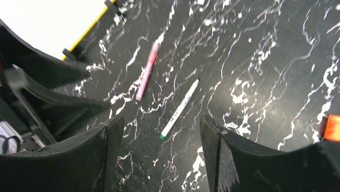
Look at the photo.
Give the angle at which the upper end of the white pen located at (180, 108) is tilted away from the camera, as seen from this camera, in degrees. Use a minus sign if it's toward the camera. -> -6
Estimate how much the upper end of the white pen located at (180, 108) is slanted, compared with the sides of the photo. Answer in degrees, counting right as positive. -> 33
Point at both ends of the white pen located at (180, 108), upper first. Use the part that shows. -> (199, 78) and (161, 138)
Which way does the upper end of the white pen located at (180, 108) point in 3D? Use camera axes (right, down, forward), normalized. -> x=0.53, y=-0.85, z=-0.06
